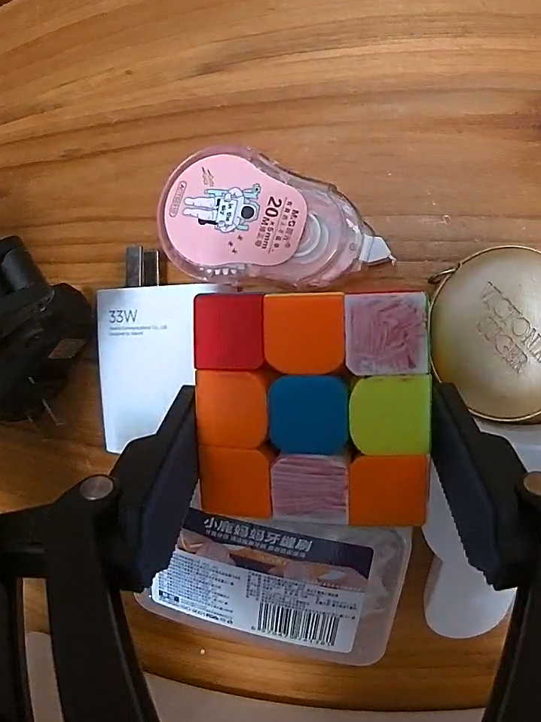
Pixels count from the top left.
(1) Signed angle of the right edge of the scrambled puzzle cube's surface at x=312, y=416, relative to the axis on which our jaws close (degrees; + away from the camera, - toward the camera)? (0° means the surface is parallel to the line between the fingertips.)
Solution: -7
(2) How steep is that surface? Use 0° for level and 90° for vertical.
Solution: 4 deg
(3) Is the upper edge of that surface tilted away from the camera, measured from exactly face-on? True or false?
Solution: false
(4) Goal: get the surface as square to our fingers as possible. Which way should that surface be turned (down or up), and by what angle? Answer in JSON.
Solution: {"turn": "down", "degrees": 18}
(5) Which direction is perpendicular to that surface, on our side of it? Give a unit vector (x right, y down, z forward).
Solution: x=-0.22, y=0.13, z=-0.97
